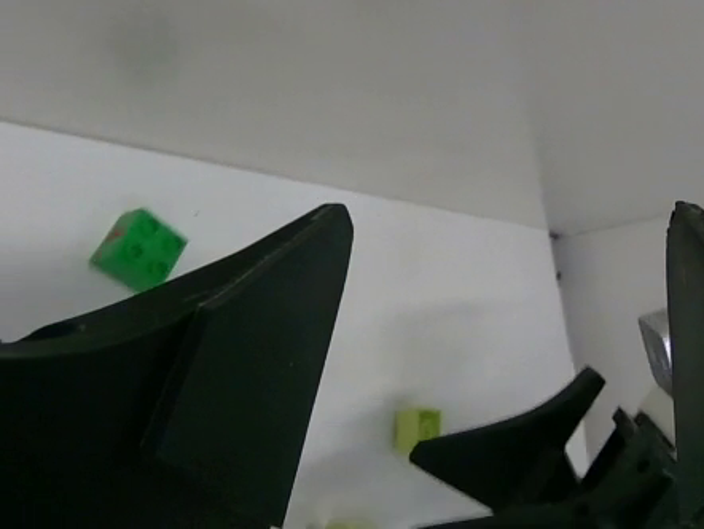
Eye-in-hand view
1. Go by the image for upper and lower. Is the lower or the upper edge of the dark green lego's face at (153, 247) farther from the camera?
Upper
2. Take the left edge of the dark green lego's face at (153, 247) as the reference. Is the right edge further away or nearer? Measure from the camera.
Further away
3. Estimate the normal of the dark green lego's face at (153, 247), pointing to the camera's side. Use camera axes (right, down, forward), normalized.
(0.73, -0.17, -0.66)
